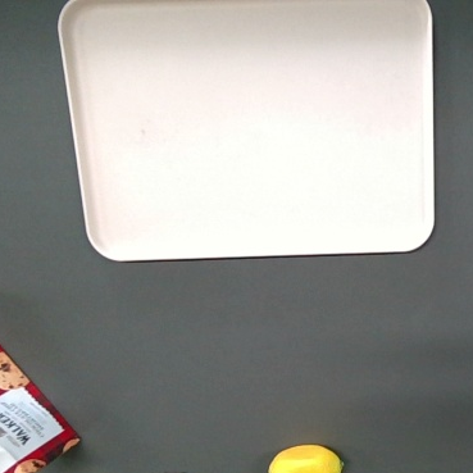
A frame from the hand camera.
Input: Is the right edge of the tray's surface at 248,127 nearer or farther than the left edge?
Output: Nearer
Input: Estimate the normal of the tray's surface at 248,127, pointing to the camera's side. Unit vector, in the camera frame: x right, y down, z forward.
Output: (-0.25, 0.05, -0.97)
